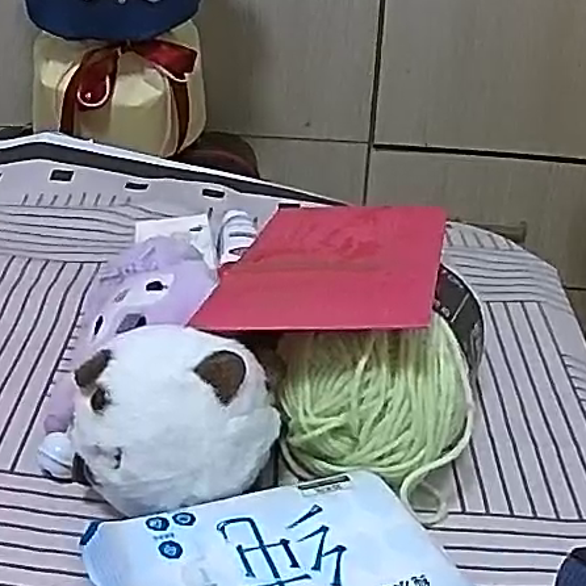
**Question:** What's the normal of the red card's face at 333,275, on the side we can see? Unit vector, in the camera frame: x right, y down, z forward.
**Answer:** x=-0.08, y=-0.94, z=-0.32

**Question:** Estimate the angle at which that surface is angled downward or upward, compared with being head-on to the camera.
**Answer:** 72 deg upward

